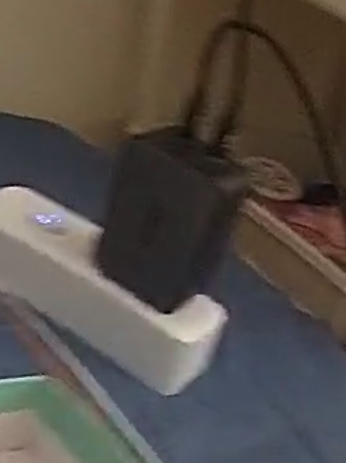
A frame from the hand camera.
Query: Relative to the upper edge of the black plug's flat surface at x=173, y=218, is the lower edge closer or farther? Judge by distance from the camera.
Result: Farther
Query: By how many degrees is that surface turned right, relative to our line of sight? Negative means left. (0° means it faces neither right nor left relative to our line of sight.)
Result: -20
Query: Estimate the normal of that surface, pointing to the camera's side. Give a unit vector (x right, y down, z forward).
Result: [-0.33, 0.26, -0.91]
